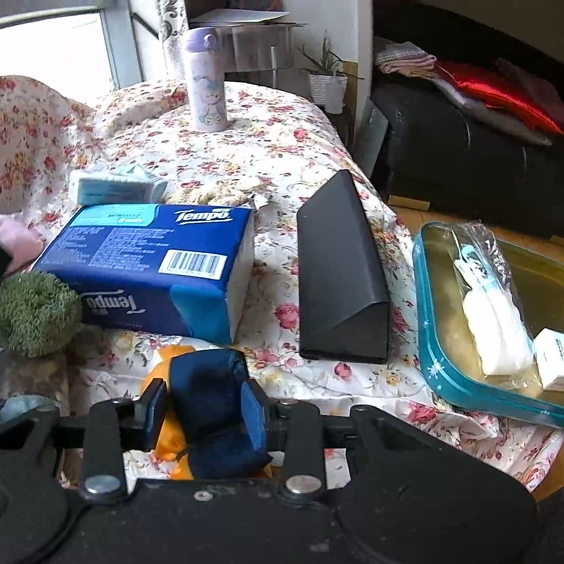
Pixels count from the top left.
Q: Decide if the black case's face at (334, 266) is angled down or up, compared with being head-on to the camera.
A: Up
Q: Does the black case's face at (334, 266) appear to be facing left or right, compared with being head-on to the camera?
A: Left
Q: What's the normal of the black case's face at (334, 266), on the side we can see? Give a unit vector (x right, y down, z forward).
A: x=-0.75, y=-0.48, z=-0.46
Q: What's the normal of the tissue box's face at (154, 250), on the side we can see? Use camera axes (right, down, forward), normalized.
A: x=0.04, y=-0.69, z=-0.72
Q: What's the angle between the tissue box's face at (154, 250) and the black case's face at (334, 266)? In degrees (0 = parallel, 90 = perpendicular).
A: 51 degrees
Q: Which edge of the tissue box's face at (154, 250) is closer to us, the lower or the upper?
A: Lower
